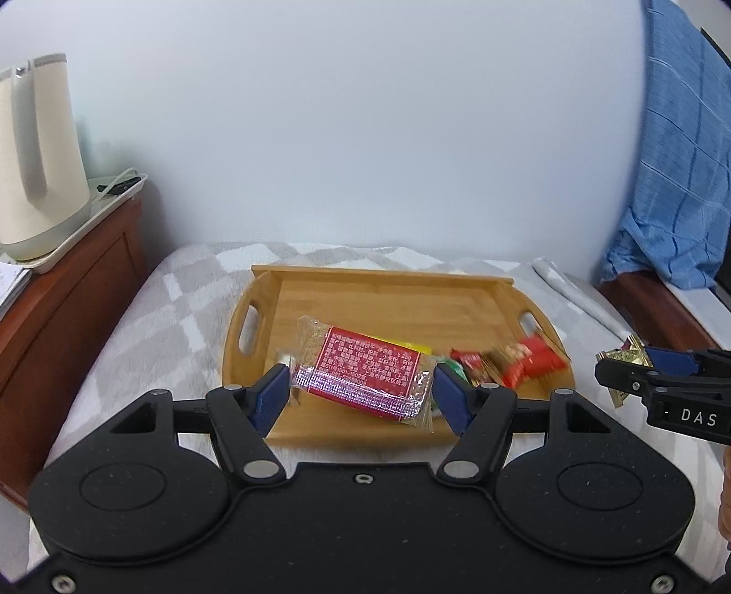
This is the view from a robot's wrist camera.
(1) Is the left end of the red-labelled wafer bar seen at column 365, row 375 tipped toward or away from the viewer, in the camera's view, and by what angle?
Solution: 8° away.
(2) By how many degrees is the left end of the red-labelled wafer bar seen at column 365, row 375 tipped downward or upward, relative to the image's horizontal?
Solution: 20° up.
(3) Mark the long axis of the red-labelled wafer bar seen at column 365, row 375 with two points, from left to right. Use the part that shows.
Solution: column 288, row 345 and column 442, row 401
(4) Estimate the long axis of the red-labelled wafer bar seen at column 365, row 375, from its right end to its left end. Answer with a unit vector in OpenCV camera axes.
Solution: (-0.93, -0.30, 0.20)
